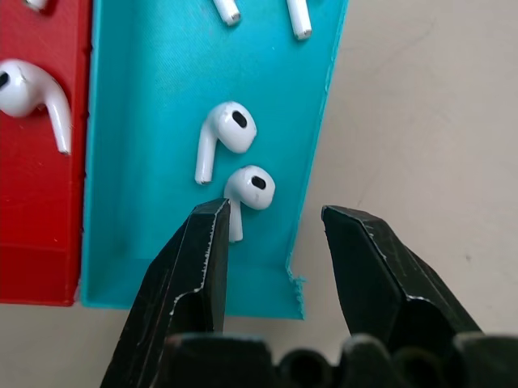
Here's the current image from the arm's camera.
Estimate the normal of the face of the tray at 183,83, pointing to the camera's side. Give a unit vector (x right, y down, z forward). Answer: (0.13, 0.24, -0.96)
